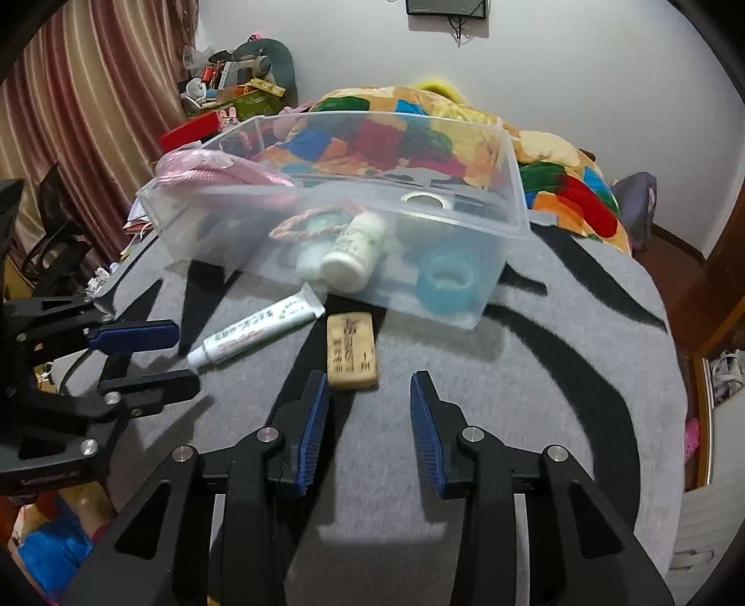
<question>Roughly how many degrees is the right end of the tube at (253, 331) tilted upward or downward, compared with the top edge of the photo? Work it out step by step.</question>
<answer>Ends: right (320, 298); left (187, 366)
Result: 27° upward</answer>
